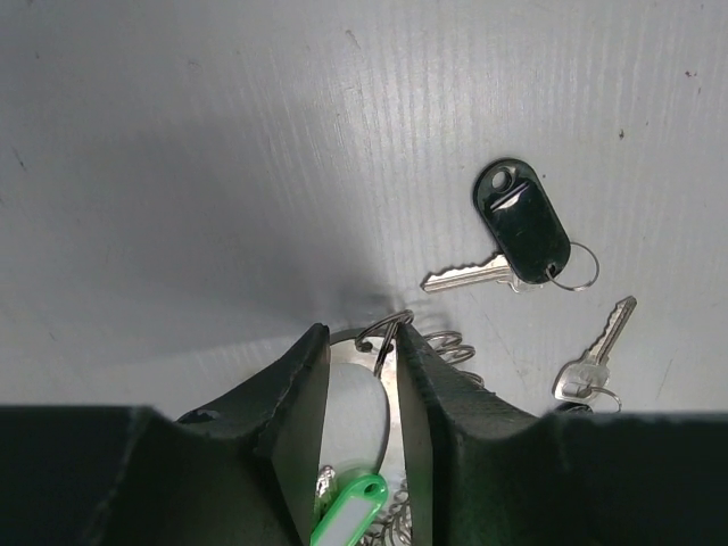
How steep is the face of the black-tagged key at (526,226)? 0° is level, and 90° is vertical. 5 degrees
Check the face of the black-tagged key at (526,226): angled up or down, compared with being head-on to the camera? down
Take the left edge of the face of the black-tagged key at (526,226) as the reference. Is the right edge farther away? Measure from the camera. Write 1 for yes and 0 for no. 1
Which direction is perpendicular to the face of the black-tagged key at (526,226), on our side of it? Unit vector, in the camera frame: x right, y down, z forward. x=0.16, y=0.36, z=-0.92
